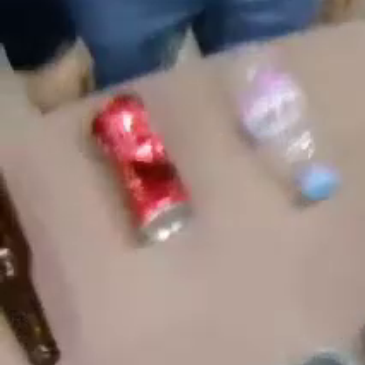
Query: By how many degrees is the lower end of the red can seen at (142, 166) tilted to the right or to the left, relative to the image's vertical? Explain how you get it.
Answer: Ends: lower (175, 233); upper (112, 98)
Result: To the right by 25 degrees
